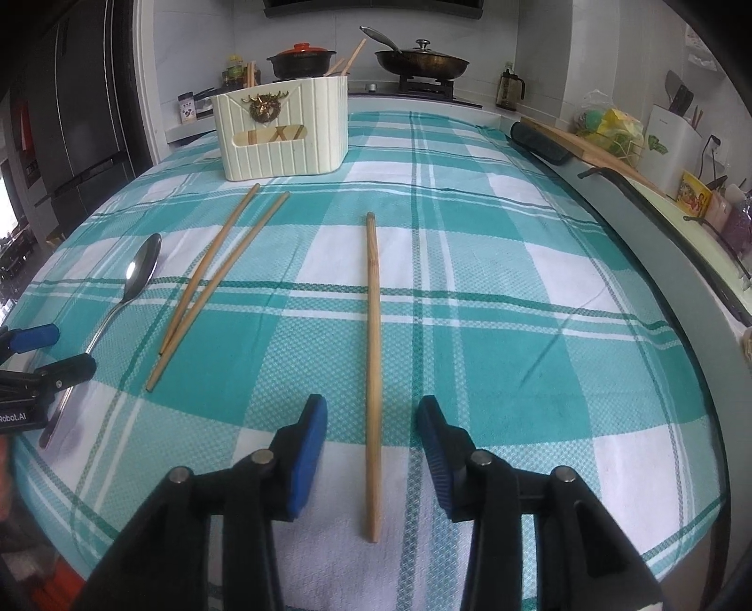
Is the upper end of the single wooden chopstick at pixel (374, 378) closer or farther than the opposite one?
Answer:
Farther.
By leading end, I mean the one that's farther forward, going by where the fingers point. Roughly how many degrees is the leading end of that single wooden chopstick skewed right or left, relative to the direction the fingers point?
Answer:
0 deg.
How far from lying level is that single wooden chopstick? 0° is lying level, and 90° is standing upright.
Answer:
0 deg.
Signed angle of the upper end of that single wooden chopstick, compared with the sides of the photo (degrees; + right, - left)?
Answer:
0
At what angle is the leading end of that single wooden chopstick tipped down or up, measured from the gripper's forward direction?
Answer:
35 deg up.
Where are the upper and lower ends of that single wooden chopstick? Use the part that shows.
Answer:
(373, 212) and (373, 542)
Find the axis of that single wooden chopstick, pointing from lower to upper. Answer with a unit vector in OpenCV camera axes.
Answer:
[-0.01, -0.71, 0.70]
